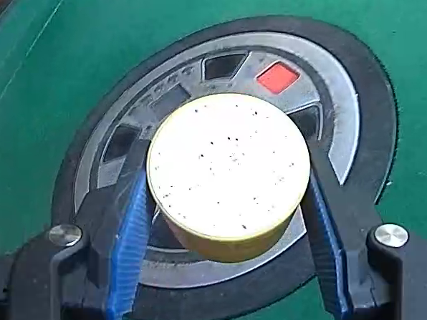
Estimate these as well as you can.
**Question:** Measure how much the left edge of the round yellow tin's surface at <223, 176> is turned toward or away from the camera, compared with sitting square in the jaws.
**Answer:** 0°

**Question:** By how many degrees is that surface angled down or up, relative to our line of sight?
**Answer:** up by 26°

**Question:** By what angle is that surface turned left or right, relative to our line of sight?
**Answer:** 0°

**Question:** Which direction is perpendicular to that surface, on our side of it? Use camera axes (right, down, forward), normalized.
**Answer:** (-0.02, -0.47, -0.88)

